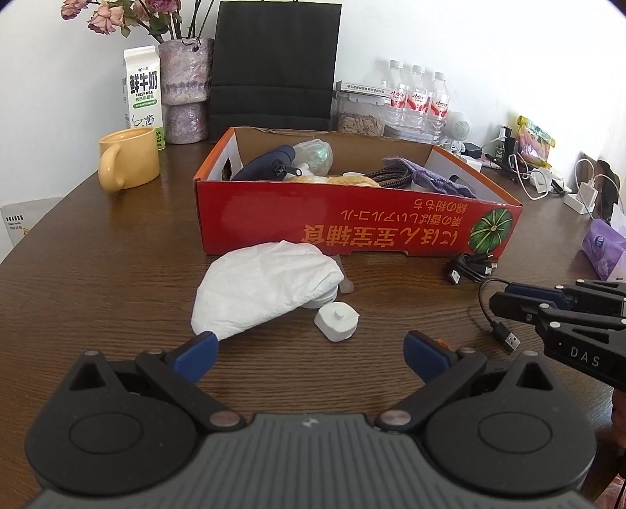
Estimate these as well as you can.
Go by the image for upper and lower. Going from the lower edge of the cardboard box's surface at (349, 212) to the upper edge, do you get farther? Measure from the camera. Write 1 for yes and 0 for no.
0
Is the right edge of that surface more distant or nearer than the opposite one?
More distant.
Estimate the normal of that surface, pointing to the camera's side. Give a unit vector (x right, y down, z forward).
(0.11, 0.62, -0.77)
